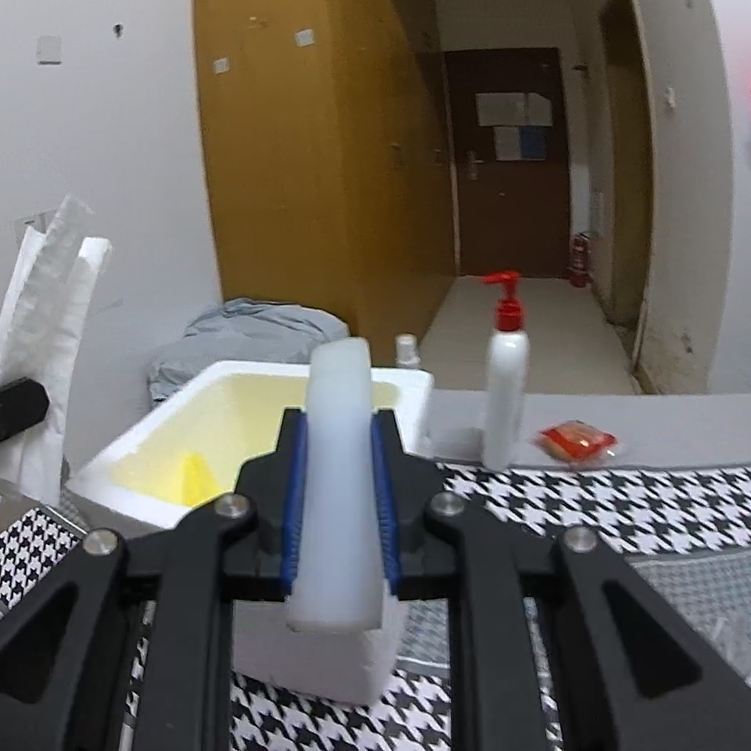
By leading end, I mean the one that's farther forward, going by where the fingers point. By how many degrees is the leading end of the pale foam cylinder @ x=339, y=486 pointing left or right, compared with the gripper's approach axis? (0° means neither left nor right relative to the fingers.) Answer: left by 1°
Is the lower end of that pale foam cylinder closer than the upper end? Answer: yes
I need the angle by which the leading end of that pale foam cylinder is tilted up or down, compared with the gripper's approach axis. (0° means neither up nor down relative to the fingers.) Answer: up by 24°
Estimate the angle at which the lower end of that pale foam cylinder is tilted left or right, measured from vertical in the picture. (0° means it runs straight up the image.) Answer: right by 1°
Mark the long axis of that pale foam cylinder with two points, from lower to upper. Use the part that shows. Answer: x=341, y=632 and x=337, y=338
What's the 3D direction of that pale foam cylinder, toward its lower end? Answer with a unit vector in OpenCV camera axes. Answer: x=0.07, y=0.74, z=-0.67
